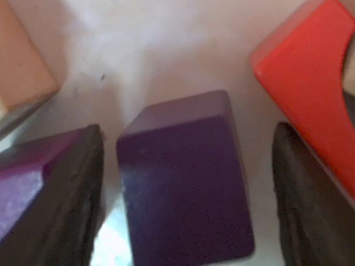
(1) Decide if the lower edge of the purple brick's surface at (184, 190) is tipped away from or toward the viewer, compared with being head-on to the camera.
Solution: away
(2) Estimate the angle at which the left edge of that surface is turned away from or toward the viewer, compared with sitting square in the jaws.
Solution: away by 5 deg
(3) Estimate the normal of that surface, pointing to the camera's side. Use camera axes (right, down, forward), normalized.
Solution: (-0.10, 0.29, -0.95)
